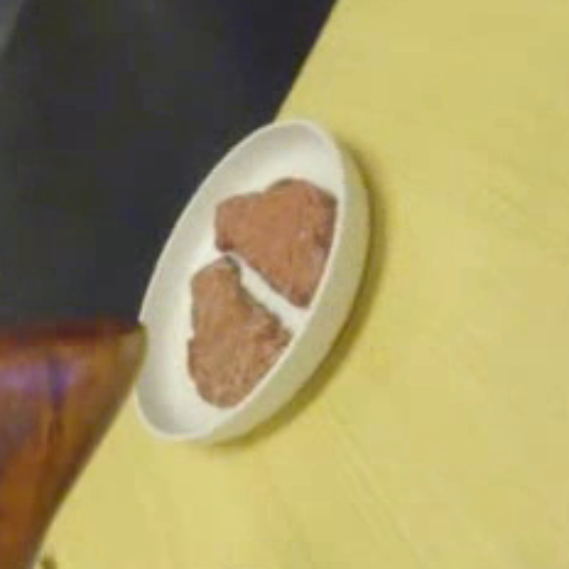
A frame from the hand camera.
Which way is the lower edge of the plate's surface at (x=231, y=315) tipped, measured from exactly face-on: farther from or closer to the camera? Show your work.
Normal (right, down, forward): x=-0.75, y=-0.38, z=-0.54
Result: Closer to the camera

